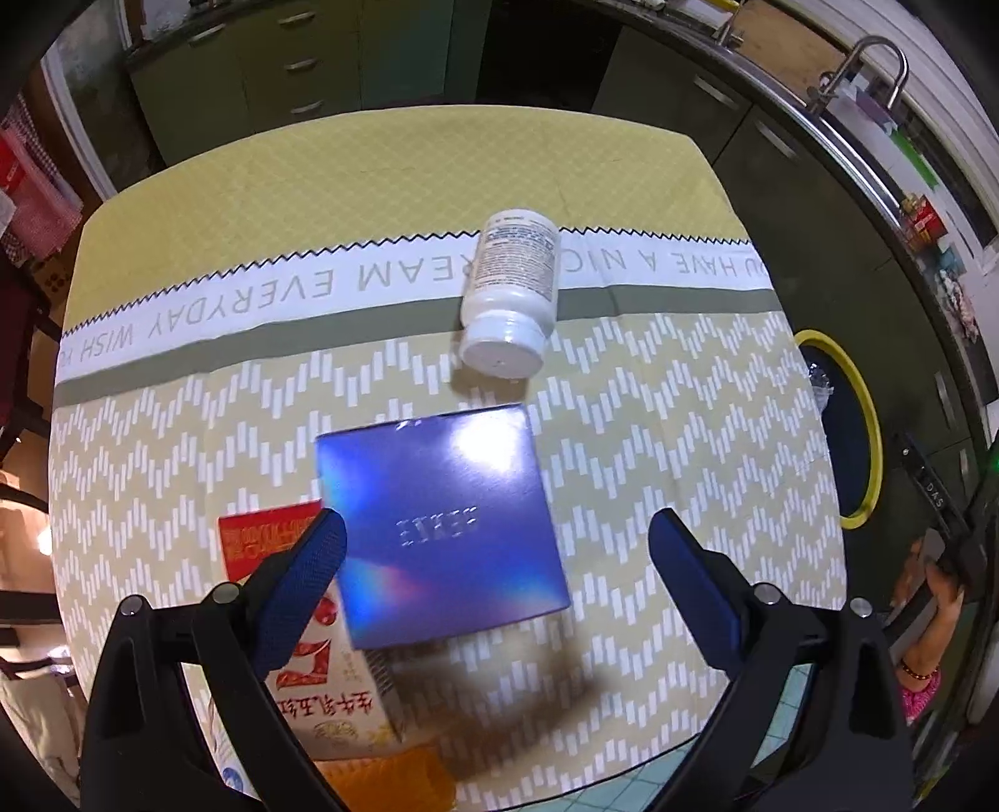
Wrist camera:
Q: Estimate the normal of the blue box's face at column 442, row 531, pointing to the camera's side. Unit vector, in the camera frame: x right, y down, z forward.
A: x=0.15, y=-0.29, z=-0.95
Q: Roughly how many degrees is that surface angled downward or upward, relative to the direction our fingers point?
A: Up by 32°.
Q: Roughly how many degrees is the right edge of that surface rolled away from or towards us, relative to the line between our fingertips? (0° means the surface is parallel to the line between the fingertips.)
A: Away by 7°.
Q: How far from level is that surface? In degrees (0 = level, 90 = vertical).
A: 2°.
